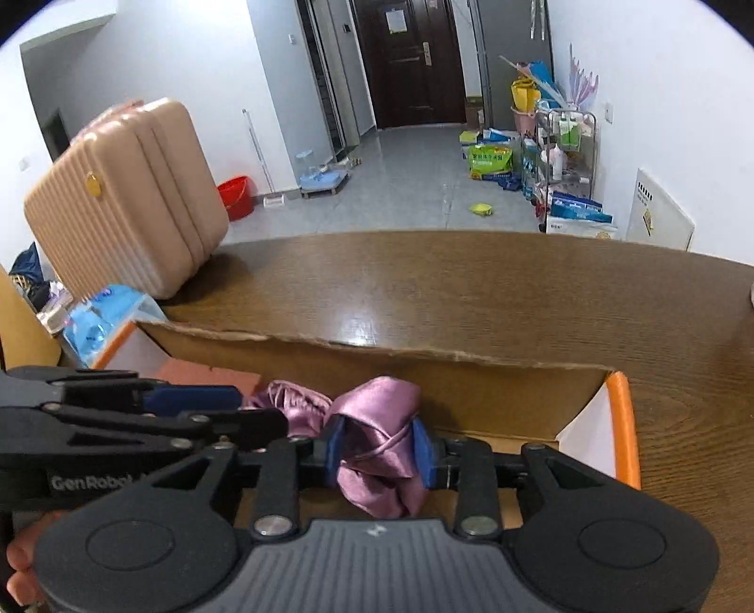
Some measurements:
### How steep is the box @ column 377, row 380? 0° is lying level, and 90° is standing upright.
3°

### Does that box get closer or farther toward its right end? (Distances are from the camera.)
closer

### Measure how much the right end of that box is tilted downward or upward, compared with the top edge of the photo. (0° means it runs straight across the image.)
9° downward

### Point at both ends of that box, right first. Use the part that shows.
column 653, row 415 and column 103, row 326

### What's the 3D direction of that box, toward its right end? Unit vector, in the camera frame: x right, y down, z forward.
x=0.95, y=0.10, z=-0.29

